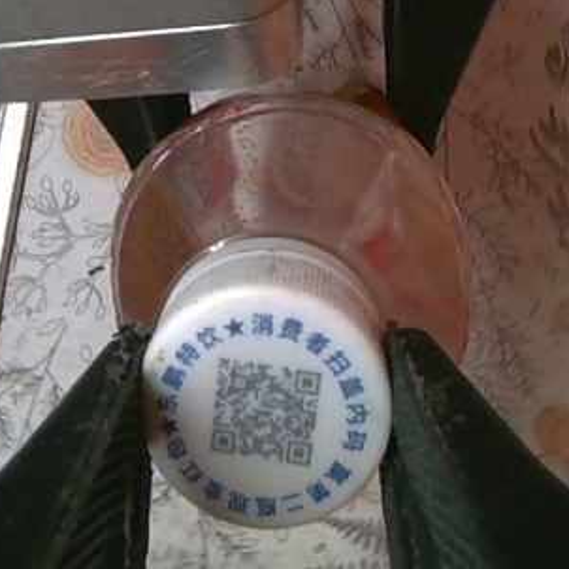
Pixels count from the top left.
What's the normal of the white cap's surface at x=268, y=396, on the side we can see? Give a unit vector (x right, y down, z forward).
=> x=-0.08, y=0.39, z=-0.92
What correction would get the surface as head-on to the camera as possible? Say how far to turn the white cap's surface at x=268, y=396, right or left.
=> Turn it right by 7°.
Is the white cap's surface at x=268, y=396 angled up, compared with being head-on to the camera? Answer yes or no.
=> No.
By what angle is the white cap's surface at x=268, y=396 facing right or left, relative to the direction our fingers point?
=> Left by 7°.
